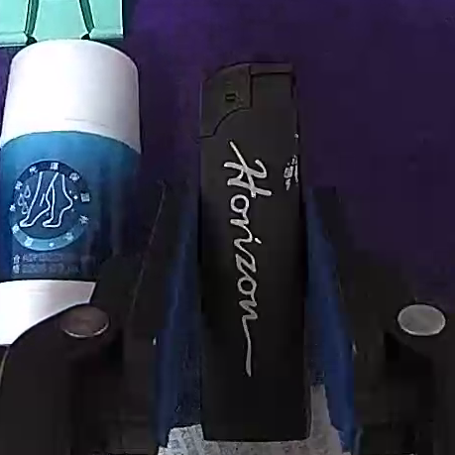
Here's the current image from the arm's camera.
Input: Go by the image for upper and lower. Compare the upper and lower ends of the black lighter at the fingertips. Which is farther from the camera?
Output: Upper.
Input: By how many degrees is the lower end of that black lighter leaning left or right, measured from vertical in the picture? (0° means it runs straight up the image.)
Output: Right by 2°.
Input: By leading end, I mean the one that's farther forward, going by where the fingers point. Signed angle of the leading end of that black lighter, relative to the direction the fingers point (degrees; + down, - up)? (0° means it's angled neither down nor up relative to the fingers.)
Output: -47
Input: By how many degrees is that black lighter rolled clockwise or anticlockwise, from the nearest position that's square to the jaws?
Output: Anticlockwise by 3°.
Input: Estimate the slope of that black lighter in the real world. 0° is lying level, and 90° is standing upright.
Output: 4°.
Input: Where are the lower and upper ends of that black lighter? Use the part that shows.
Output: (x=259, y=441) and (x=245, y=64)
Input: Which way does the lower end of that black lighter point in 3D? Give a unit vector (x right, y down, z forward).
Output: (0.02, 0.98, -0.19)
